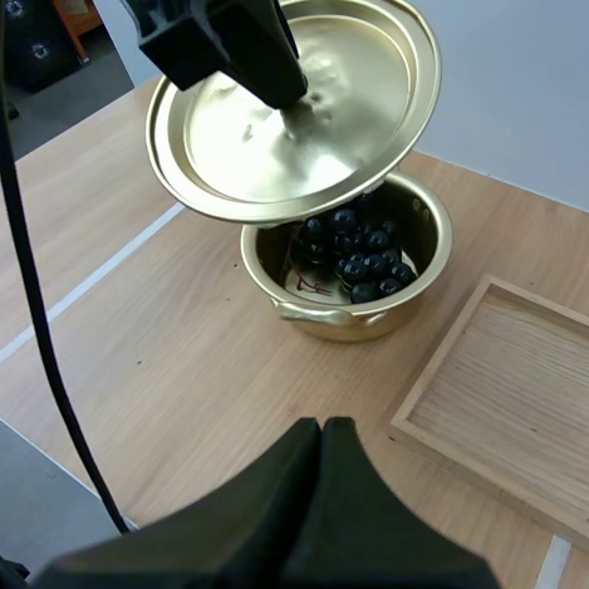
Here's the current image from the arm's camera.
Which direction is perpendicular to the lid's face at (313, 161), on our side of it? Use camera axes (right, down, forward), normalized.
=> (-0.30, -0.40, -0.87)
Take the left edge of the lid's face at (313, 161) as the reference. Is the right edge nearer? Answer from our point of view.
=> Yes
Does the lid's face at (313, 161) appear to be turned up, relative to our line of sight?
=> Yes
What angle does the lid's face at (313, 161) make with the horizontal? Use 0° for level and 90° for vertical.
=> 15°
